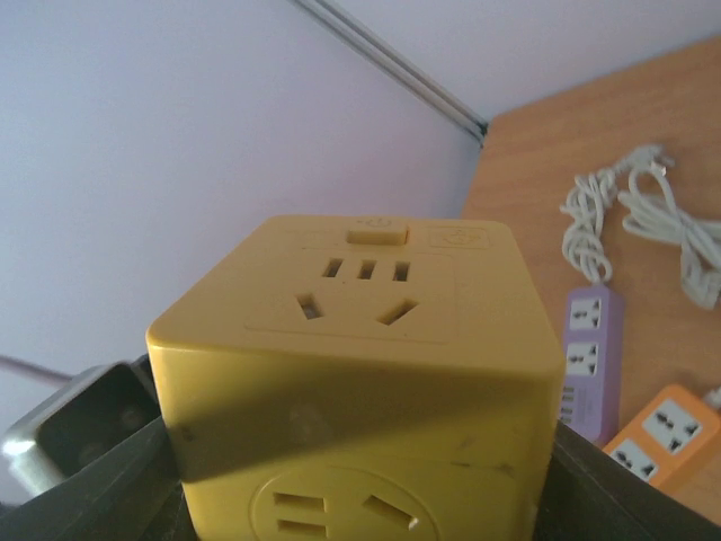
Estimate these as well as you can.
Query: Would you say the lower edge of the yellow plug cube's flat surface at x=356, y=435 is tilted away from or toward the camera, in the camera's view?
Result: away
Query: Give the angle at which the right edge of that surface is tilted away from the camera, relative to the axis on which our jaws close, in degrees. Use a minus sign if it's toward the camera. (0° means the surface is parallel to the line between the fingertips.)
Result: -8
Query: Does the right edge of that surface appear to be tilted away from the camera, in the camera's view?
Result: nope
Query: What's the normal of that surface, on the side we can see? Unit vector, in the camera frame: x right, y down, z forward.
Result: (-0.15, 0.40, -0.91)
